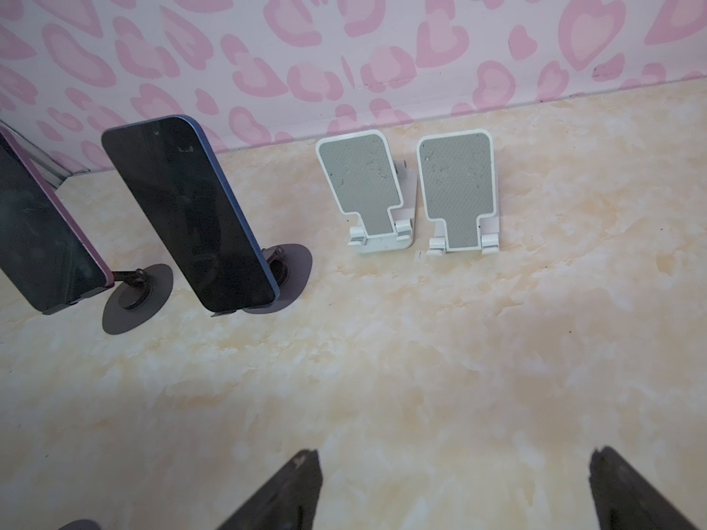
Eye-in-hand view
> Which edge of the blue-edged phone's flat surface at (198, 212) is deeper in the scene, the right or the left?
the left edge
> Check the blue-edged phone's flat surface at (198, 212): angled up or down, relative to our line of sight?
down
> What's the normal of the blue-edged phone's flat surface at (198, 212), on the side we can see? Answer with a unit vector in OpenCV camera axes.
[-0.26, 0.44, -0.86]
